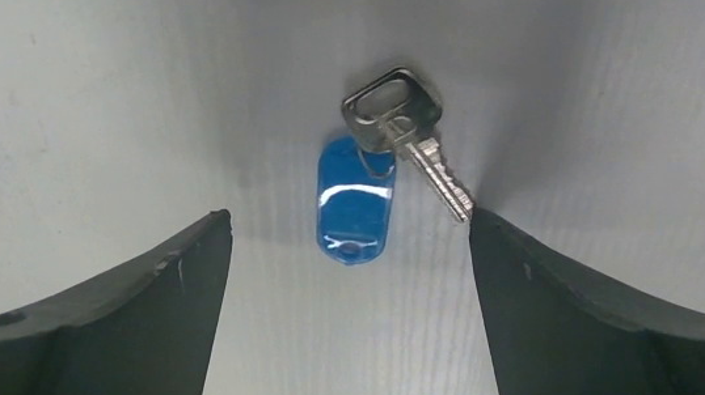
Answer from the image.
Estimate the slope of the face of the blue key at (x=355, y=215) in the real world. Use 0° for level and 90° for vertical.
4°
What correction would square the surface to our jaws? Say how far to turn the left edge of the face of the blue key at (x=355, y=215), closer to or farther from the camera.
turn it closer to the camera by 9°
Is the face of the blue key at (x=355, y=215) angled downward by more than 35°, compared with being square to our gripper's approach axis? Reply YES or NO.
NO
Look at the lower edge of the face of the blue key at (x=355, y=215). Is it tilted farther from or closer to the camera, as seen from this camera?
farther
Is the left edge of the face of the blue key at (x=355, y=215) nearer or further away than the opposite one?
further away
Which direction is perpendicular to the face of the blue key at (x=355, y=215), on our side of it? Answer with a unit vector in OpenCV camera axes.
[-0.15, 0.58, -0.80]
